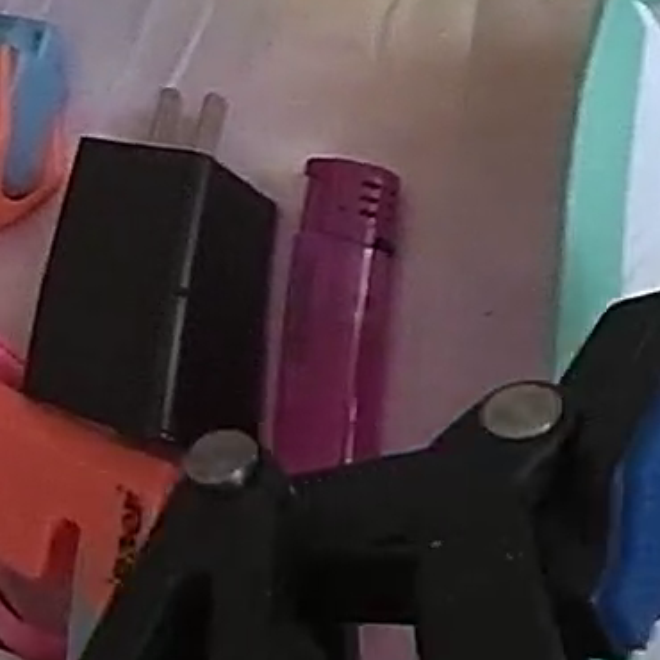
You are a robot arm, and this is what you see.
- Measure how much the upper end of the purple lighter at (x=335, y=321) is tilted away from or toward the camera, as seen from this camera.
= 3 deg away from the camera
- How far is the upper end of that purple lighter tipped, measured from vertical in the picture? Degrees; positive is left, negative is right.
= -7
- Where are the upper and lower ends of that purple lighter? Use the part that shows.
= (x=360, y=160) and (x=321, y=483)
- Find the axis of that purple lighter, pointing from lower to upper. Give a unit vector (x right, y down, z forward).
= [0.18, -0.98, 0.04]
